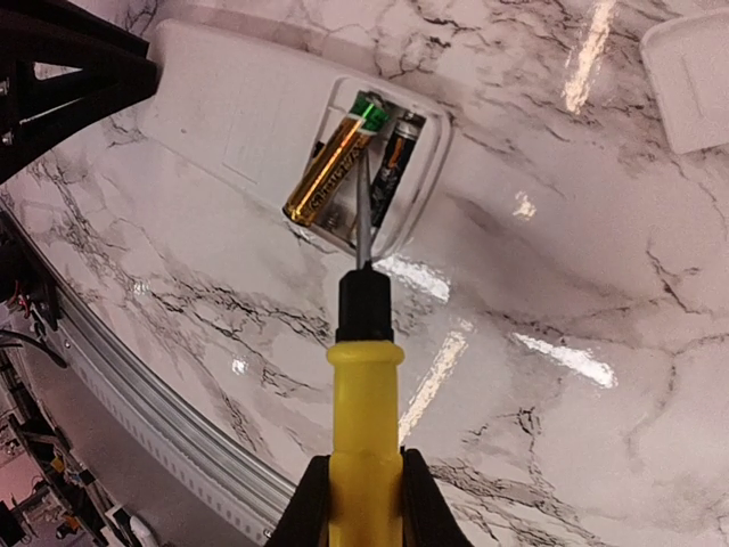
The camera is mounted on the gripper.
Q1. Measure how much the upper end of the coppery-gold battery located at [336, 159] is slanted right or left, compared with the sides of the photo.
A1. 34 deg right

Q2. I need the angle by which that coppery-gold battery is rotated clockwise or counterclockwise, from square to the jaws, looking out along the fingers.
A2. 35 deg clockwise

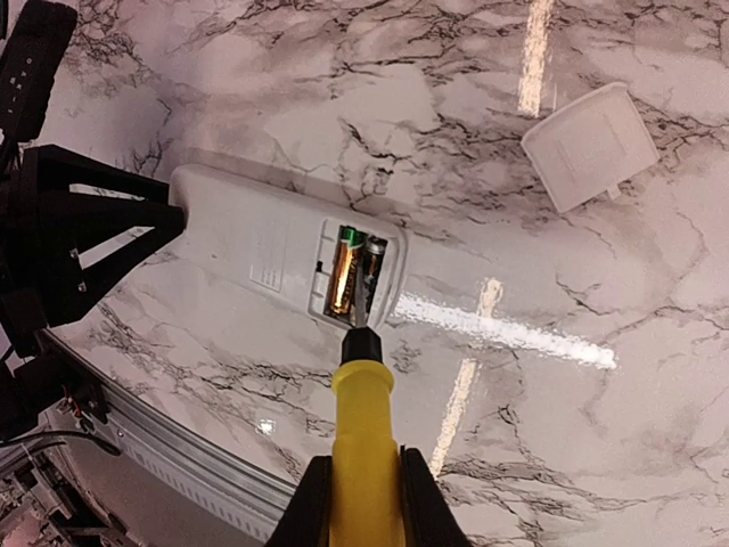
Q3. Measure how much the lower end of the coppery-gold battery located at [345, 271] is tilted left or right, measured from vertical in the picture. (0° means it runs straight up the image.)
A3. 11 deg left

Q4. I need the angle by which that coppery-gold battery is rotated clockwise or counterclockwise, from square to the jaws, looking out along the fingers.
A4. 11 deg clockwise

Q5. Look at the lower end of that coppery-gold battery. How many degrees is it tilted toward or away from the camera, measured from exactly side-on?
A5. 25 deg away

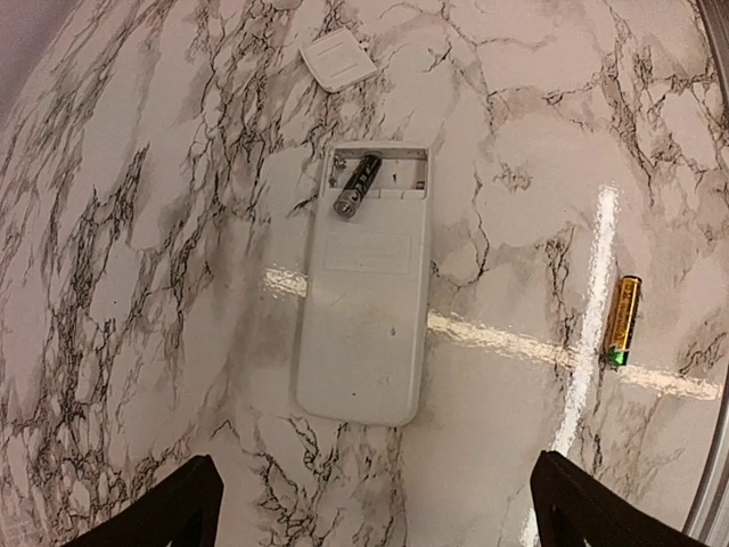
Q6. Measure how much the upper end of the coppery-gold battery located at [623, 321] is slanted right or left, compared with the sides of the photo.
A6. 10 deg right

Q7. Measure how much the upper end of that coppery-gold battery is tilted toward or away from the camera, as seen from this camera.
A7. 13 deg away

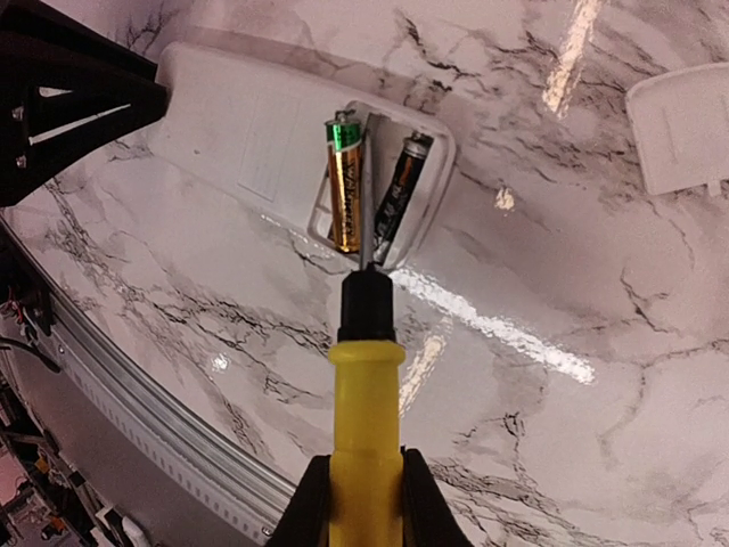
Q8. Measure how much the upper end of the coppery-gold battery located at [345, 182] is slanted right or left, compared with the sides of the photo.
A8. 0 deg

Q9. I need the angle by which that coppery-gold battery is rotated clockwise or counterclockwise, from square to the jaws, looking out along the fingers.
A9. 0 deg

